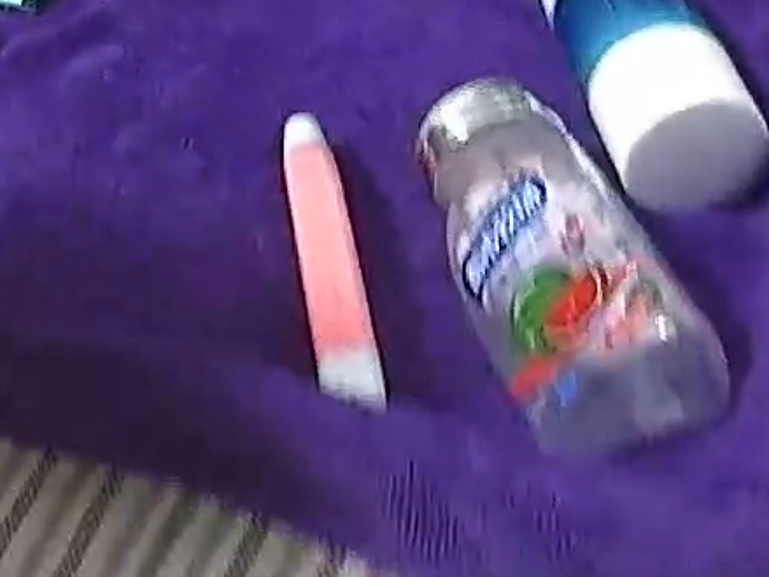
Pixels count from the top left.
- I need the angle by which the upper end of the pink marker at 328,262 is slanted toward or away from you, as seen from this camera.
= 43 deg away
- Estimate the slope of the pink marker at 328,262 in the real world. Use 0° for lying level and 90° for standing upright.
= 1 deg
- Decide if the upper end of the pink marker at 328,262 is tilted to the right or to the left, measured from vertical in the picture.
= left
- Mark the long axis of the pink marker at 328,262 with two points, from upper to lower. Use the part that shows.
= 302,113 and 354,412
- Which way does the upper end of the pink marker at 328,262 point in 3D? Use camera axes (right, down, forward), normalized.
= [-0.16, -0.74, 0.65]
